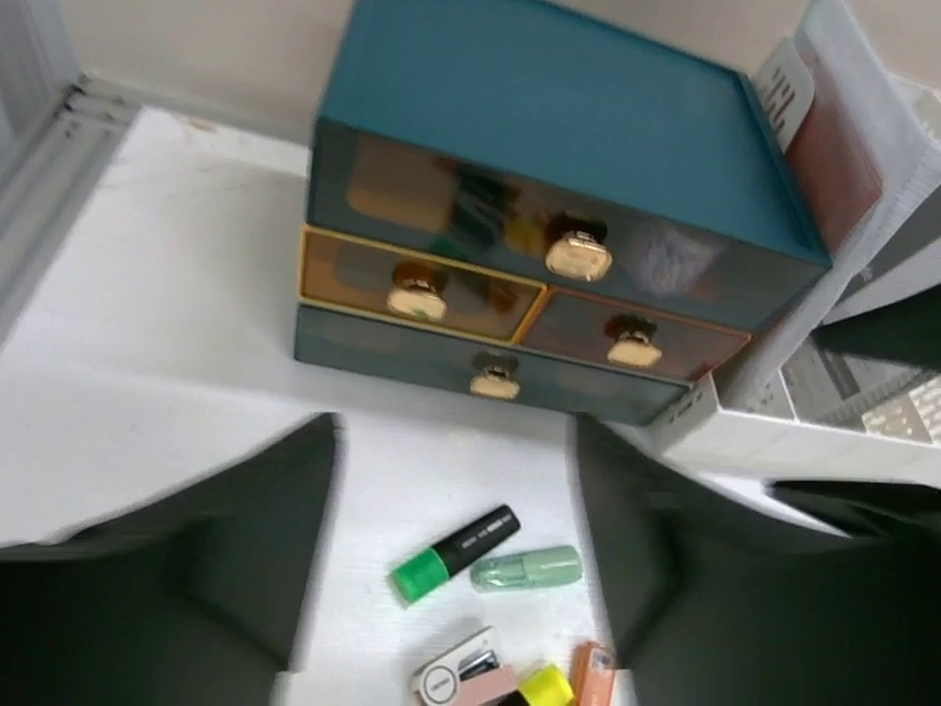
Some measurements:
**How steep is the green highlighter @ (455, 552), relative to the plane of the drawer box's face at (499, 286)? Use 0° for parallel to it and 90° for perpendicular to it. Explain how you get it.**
Ends: left (394, 592); right (514, 514)
Axis, right to left (right, down, forward): [-0.77, 0.32, -0.56]
Other normal: [-0.03, 0.81, -0.59]
Result: 38 degrees

